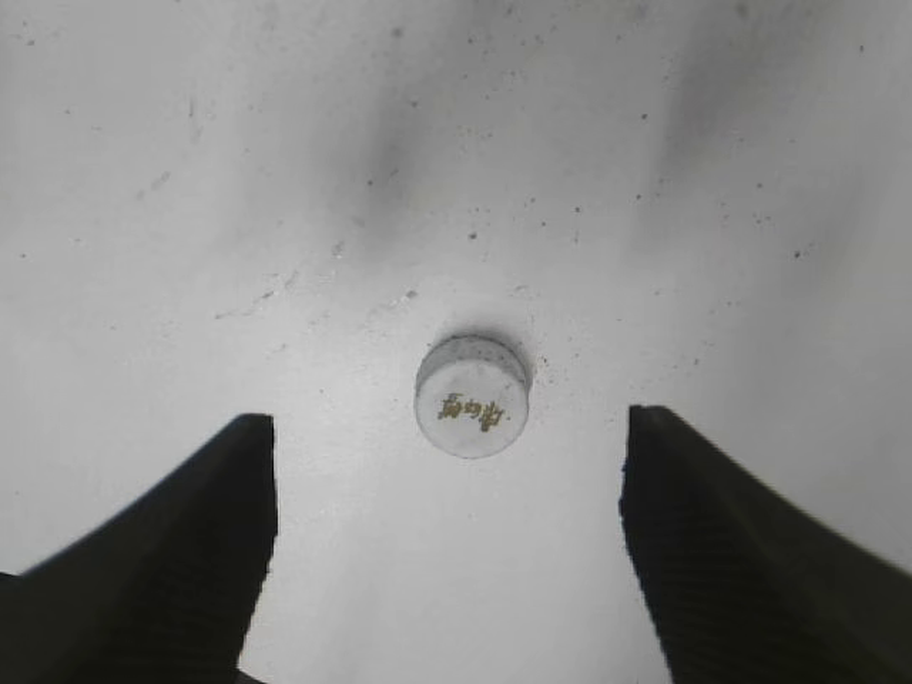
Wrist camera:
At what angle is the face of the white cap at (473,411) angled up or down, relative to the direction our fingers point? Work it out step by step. Normal (right, down, forward): (-0.10, 0.46, -0.88)
Fingers: (-0.02, -0.45, 0.89)
Result: Down by 1°
